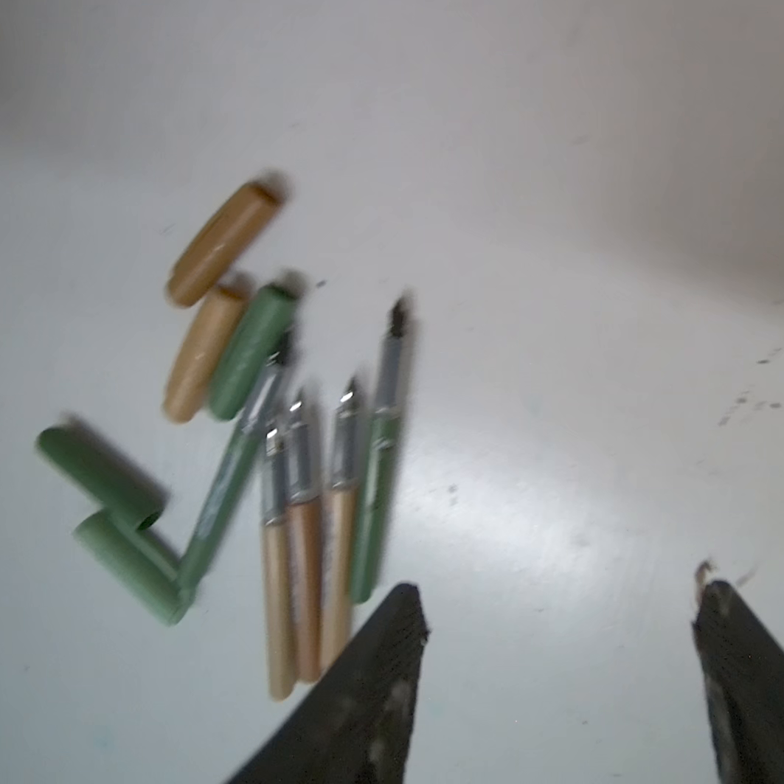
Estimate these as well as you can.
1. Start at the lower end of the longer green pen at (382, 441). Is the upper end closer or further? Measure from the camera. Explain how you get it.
Ends: upper (399, 298); lower (362, 603)
Axis, lower to upper (right, down, forward): [0.10, -0.96, -0.28]
Result: Closer.
